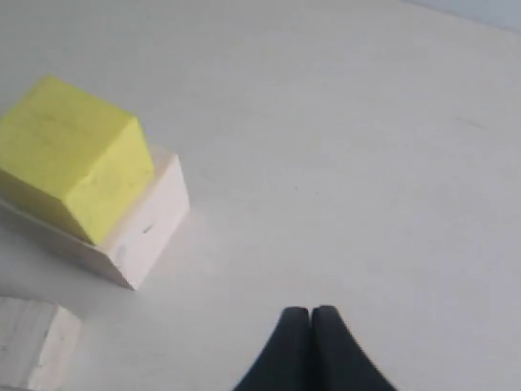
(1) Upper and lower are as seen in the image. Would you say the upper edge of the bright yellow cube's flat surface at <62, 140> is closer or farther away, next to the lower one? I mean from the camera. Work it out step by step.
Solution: Normal (right, down, forward): x=0.01, y=-0.50, z=-0.87
Result: farther away
